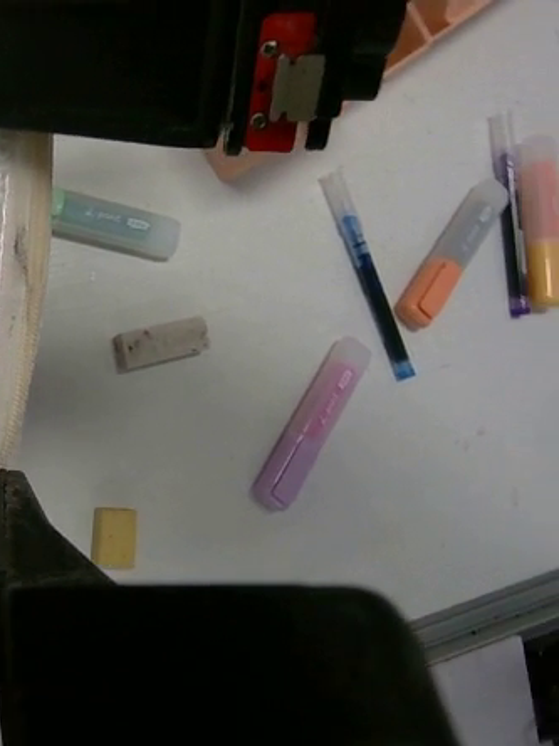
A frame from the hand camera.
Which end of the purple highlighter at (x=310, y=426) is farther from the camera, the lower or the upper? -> upper
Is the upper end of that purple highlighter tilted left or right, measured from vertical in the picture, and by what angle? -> right by 28°
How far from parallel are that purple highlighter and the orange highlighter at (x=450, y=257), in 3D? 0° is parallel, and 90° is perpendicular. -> 7°
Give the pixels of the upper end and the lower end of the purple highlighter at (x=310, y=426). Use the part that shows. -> (x=355, y=340) and (x=267, y=508)
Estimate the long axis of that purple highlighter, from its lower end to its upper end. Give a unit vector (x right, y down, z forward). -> x=0.42, y=-0.83, z=0.38
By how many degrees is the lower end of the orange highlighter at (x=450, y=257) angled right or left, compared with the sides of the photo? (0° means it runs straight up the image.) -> left by 32°
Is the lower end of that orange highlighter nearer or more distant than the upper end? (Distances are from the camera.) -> nearer
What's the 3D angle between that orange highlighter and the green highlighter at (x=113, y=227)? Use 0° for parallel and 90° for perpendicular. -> 62°
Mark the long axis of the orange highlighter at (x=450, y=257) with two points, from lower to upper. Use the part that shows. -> (x=407, y=326) and (x=497, y=180)
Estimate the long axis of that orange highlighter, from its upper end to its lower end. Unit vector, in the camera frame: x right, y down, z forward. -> x=-0.47, y=0.76, z=-0.46
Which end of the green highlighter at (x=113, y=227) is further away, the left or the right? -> right
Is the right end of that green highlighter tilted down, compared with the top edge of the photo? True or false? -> true
